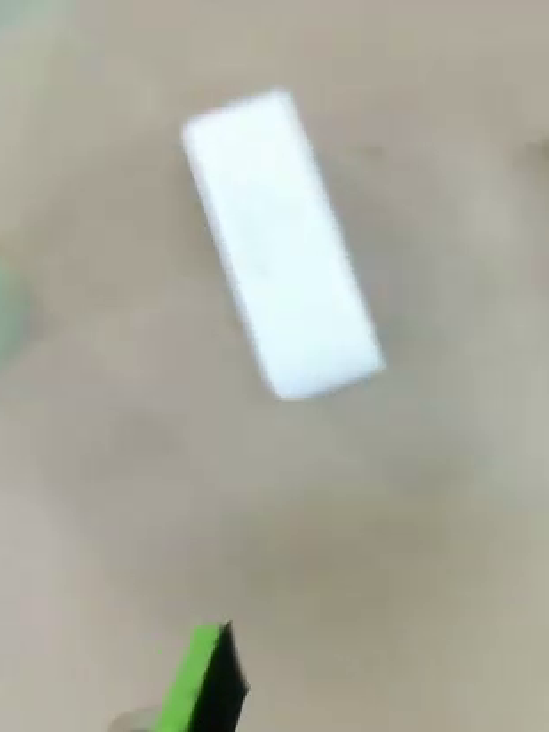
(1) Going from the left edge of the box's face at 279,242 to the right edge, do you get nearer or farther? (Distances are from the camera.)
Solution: nearer
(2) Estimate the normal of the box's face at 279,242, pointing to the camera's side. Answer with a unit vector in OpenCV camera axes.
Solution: [-0.18, -0.02, -0.98]
